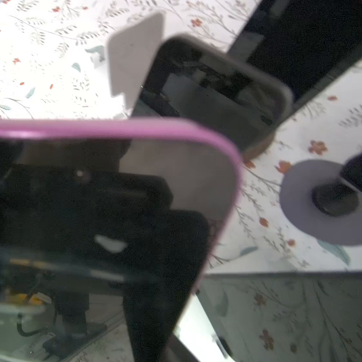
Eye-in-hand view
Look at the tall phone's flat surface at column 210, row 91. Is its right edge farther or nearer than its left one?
Nearer
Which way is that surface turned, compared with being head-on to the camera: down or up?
Down
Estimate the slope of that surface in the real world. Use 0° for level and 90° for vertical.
71°
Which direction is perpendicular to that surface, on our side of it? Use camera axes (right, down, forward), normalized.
[-0.50, 0.50, -0.70]
